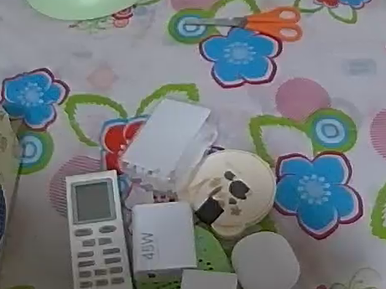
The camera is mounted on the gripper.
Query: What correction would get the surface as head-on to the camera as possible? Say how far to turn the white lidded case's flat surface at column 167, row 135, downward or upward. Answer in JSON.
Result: {"turn": "down", "degrees": 38}
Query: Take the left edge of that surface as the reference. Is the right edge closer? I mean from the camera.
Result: yes
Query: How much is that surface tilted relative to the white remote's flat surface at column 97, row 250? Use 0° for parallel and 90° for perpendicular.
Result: 6 degrees
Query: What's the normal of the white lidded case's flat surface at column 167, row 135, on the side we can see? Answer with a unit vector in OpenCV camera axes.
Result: (-0.13, -0.59, -0.80)
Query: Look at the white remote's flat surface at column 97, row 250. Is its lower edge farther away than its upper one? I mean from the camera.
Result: no
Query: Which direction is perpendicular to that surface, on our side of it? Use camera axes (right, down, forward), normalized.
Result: (-0.03, -0.55, -0.83)
